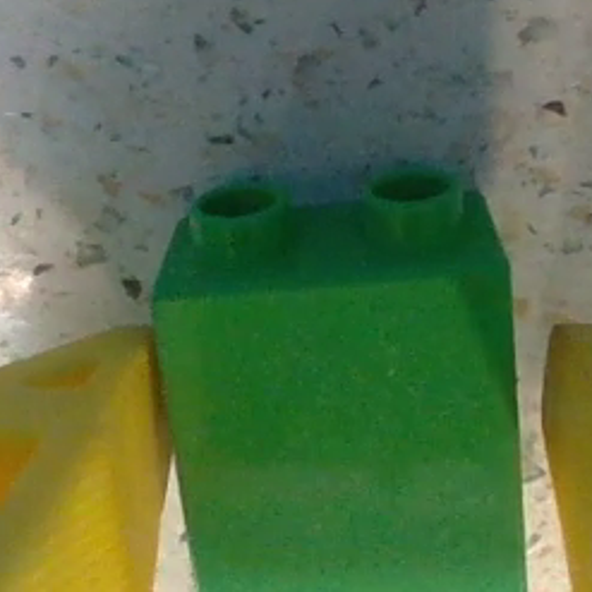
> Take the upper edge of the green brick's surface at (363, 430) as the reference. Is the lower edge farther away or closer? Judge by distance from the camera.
farther away
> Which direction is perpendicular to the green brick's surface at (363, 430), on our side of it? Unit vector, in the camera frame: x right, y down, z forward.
[-0.04, 0.51, -0.86]
